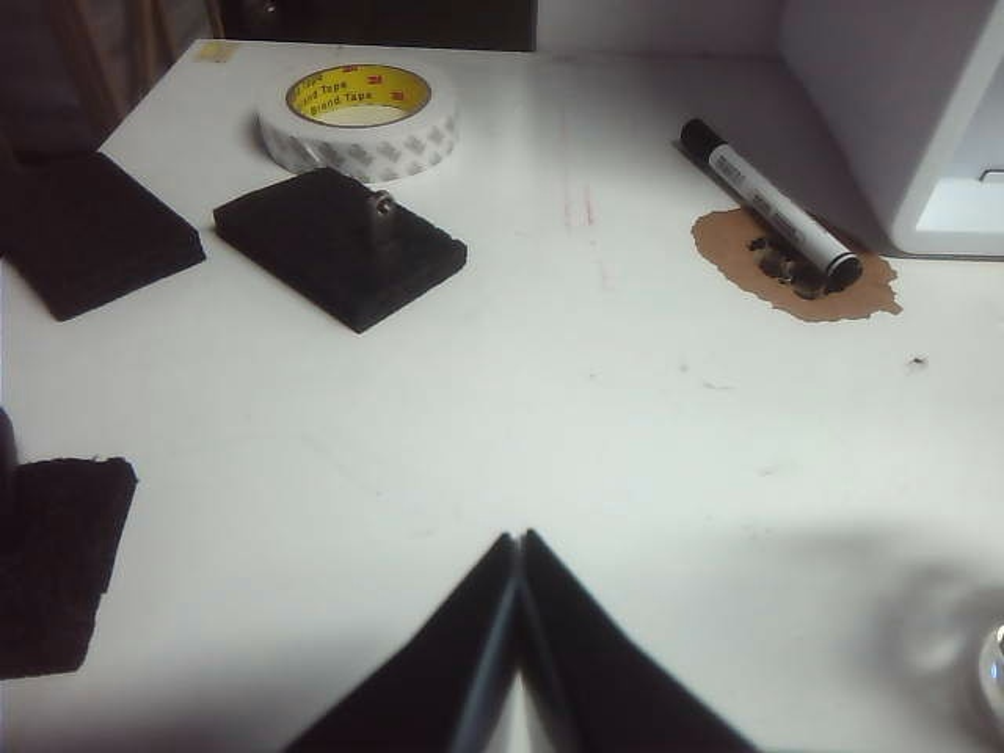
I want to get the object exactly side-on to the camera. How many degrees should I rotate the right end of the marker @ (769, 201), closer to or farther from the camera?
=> turn it 39° farther from the camera
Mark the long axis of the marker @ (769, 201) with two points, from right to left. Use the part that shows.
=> (857, 278) and (683, 126)
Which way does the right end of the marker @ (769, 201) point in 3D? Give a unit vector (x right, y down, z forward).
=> (0.36, 0.68, -0.64)
